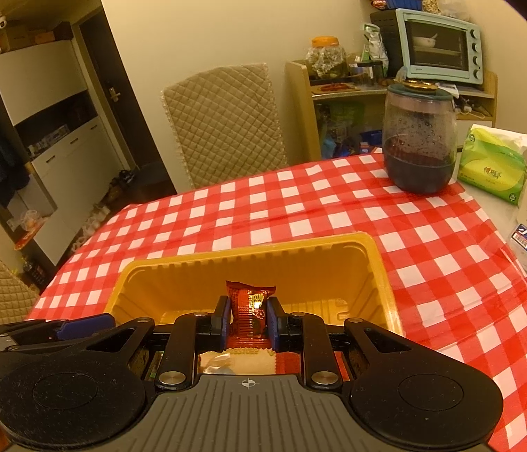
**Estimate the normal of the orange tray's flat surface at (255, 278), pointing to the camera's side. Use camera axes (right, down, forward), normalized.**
[-0.10, 0.42, -0.90]

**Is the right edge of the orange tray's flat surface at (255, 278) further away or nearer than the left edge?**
nearer

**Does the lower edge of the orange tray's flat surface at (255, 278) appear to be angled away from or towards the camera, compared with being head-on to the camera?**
away

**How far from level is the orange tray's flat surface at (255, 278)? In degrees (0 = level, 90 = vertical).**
74 deg

